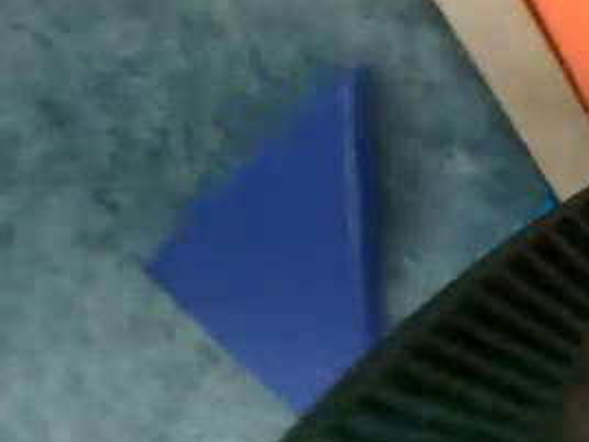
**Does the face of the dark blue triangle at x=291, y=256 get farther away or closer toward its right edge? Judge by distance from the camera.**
Closer

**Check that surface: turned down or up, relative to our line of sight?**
Down

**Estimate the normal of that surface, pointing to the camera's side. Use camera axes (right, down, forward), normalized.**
[-0.44, 0.39, -0.81]

